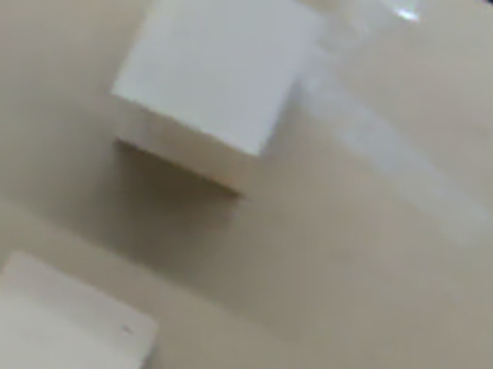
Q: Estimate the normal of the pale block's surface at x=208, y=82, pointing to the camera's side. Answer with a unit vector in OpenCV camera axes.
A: [0.08, -0.25, -0.97]
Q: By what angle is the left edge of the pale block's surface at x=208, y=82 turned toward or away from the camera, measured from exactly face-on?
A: 3° toward the camera
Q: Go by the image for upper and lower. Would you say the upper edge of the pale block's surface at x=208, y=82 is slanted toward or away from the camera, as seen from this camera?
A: away from the camera
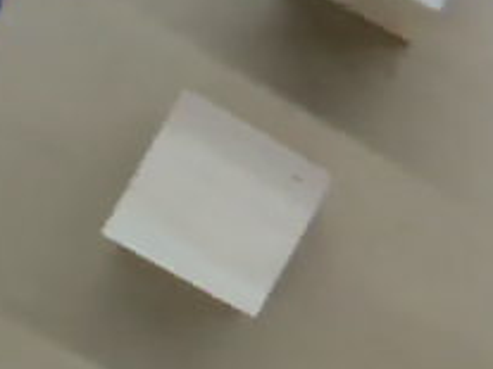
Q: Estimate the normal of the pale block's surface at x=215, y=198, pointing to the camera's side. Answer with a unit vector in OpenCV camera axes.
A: [0.04, -0.08, -1.00]
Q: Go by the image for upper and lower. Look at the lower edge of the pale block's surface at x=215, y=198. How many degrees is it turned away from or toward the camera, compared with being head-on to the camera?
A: 4° toward the camera
